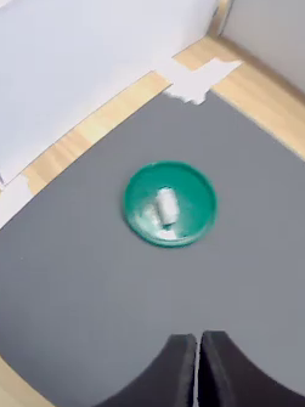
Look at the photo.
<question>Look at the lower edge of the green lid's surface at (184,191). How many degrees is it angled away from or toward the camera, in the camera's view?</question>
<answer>26° toward the camera.</answer>
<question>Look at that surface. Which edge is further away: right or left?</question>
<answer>The right edge.</answer>
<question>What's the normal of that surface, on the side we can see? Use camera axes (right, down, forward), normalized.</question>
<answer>(0.08, -0.40, -0.91)</answer>
